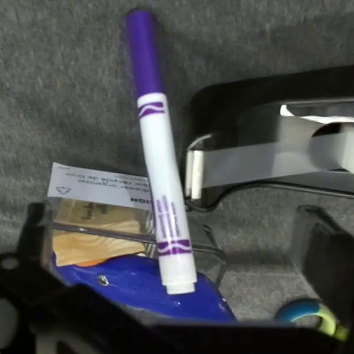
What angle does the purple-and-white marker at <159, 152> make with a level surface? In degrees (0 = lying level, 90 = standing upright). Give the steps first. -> Ends: lower <181, 293>; upper <136, 9>
Axis, upper to lower (right, down, forward): [0.16, 0.98, -0.13]
Up: [0.06, 0.51, -0.86]
Result: 38°
